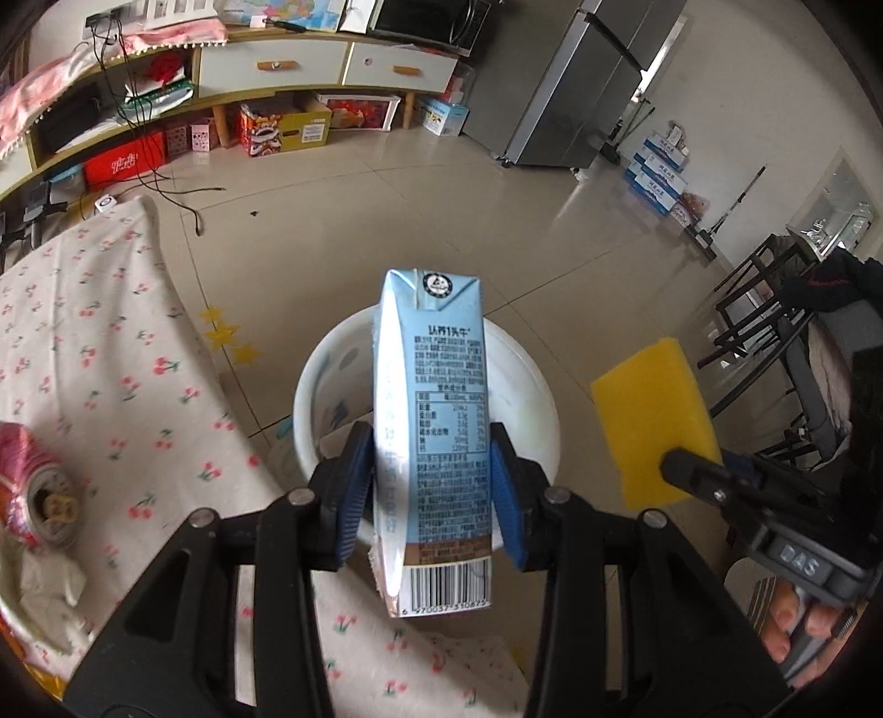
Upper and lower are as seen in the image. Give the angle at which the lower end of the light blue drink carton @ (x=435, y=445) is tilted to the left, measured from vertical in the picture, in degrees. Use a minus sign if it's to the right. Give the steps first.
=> Ends: lower (x=434, y=617); upper (x=434, y=269)
Result: 0
